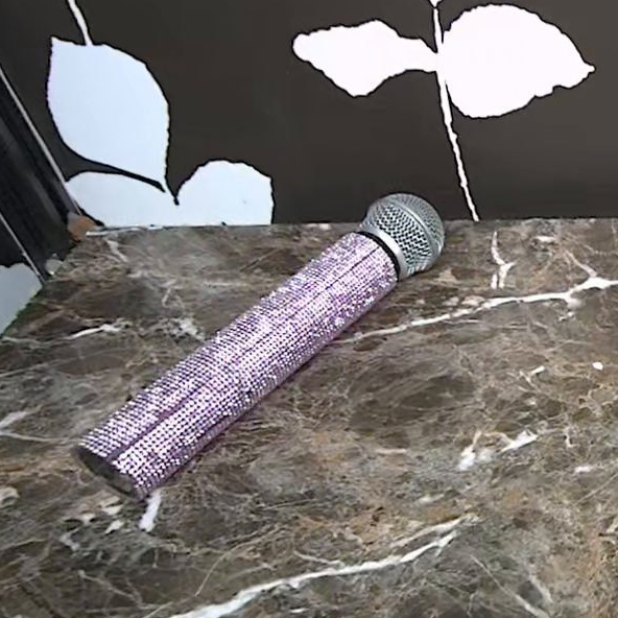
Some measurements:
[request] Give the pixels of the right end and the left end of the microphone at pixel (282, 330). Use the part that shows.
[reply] (432, 207) and (102, 479)
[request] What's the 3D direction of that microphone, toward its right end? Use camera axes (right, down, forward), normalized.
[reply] x=0.66, y=-0.60, z=0.46
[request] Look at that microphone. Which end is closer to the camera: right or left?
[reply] left
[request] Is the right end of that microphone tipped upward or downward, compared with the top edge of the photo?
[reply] up
